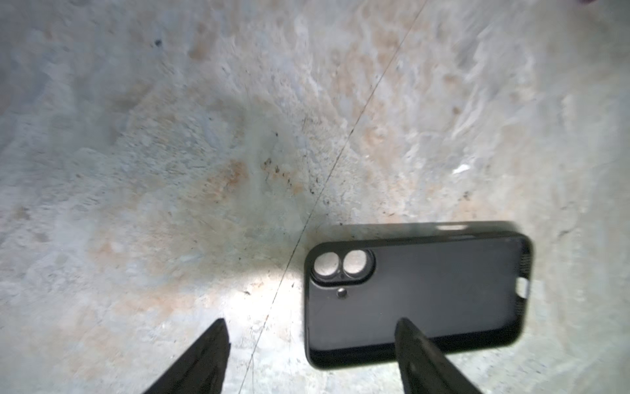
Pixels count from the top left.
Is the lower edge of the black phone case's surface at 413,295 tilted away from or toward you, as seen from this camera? Away.
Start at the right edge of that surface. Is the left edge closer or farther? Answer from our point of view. Closer.
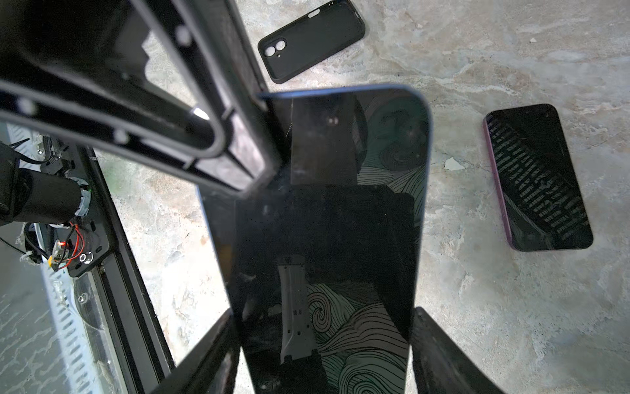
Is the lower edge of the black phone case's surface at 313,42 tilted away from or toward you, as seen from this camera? Toward.
